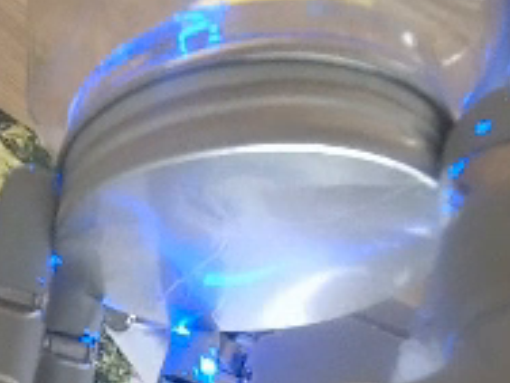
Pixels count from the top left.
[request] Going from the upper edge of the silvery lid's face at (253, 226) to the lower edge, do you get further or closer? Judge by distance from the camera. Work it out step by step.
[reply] Normal (right, down, forward): x=0.03, y=0.74, z=-0.68
Result: Further
